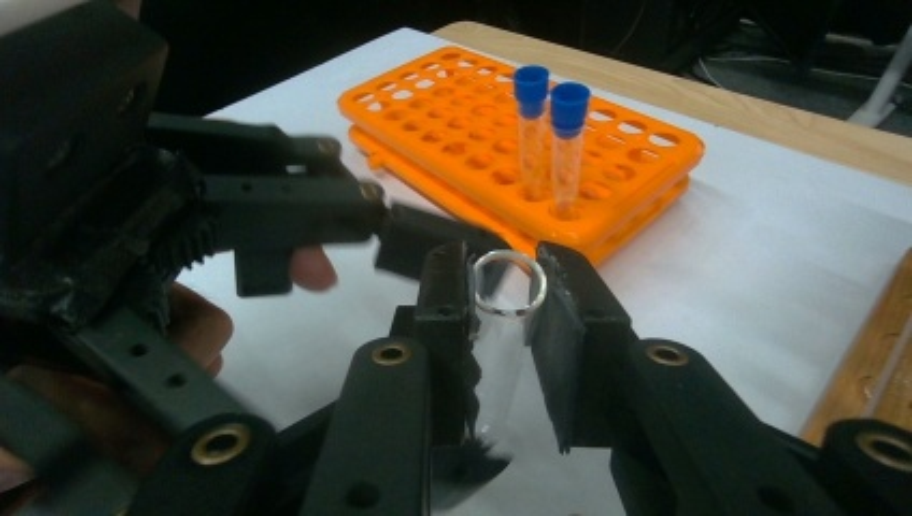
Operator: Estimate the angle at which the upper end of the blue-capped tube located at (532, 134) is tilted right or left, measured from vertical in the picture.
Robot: left by 2°
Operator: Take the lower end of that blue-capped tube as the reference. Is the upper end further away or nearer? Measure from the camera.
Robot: nearer
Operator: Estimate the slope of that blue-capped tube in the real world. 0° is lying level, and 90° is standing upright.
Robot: 86°
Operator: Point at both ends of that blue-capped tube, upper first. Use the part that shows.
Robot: (529, 65) and (534, 199)
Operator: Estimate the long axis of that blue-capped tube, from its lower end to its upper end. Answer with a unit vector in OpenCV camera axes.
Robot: [-0.15, -0.65, -0.75]
